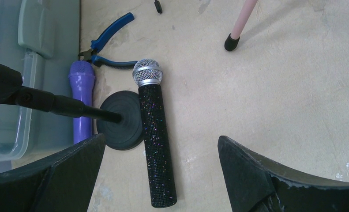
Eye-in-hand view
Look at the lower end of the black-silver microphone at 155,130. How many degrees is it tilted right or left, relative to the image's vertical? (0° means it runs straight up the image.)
7 degrees right
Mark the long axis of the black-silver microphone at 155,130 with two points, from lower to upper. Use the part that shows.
165,207 and 146,59
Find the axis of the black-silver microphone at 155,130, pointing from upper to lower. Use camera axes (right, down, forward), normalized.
[0.14, 0.97, -0.19]
